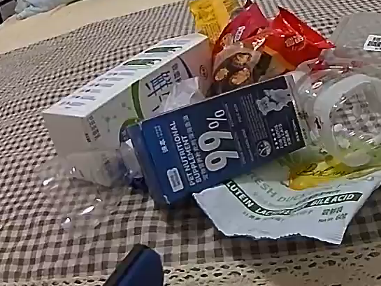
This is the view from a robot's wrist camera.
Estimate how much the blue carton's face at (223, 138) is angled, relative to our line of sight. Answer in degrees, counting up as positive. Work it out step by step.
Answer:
Normal (right, down, forward): (0.25, -0.06, -0.97)
Result: 4
